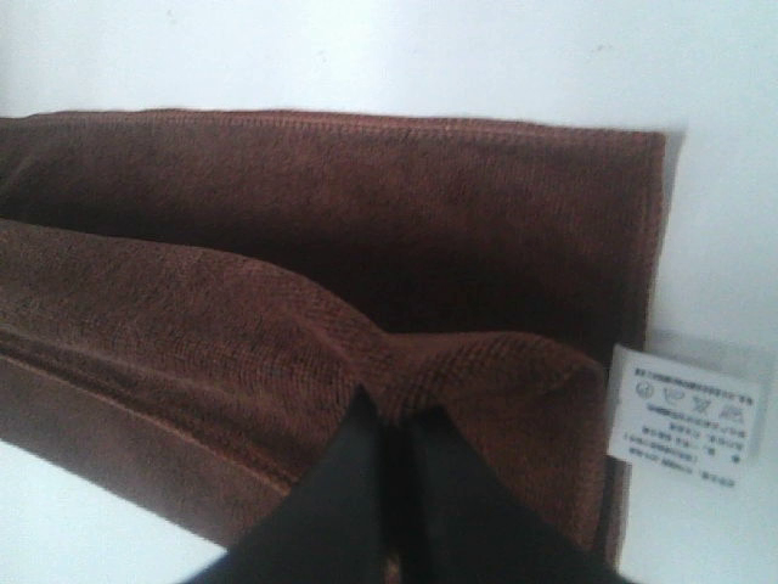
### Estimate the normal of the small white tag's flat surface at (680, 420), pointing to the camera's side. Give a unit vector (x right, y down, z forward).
x=-0.51, y=0.05, z=-0.86

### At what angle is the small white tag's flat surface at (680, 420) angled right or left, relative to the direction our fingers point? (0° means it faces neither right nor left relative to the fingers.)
34° left

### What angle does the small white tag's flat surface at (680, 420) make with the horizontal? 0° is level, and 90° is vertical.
1°

